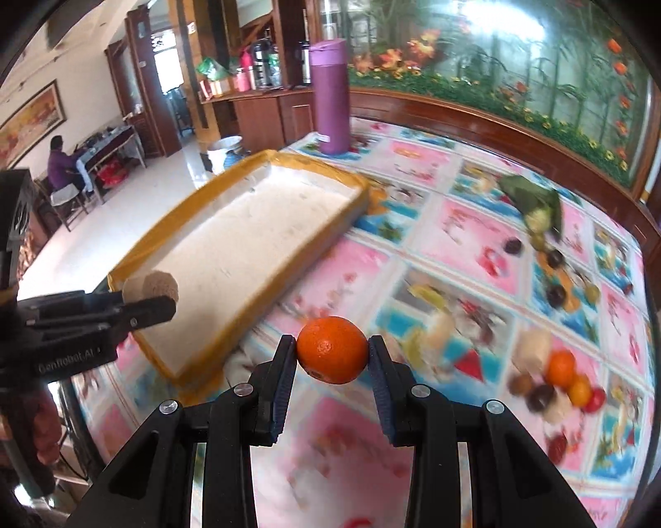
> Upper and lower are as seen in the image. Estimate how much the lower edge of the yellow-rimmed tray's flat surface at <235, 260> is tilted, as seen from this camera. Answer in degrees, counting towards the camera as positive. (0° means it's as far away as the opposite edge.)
45
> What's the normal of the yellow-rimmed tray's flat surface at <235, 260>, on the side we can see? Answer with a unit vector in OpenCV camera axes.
[-0.06, -0.65, -0.75]
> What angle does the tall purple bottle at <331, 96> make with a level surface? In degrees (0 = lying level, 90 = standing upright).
88°.
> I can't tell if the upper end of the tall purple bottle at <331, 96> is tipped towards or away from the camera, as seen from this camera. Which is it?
Towards.
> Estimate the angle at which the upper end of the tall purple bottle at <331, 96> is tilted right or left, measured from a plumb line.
Left by 2°.
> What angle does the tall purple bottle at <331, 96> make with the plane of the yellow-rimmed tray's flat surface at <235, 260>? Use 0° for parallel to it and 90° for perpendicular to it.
88°.
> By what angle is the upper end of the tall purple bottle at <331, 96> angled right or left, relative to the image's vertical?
Left by 5°.
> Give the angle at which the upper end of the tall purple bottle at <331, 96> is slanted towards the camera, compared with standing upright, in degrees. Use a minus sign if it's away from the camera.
-1
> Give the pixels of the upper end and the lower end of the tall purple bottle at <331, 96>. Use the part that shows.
<325, 39> and <336, 154>
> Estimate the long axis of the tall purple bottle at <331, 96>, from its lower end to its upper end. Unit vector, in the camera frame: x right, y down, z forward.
[-0.08, -0.68, -0.73]
